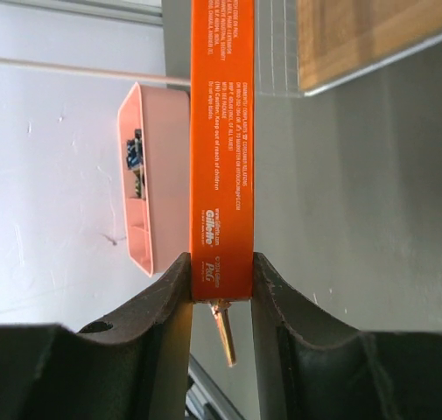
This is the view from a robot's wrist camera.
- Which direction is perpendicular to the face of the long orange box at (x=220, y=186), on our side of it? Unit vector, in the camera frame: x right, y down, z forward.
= [0.04, 0.01, -1.00]
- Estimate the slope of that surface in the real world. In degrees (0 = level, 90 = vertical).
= 68 degrees
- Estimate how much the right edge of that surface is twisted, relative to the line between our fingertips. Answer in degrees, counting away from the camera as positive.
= 3
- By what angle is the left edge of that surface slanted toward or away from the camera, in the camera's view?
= 2 degrees toward
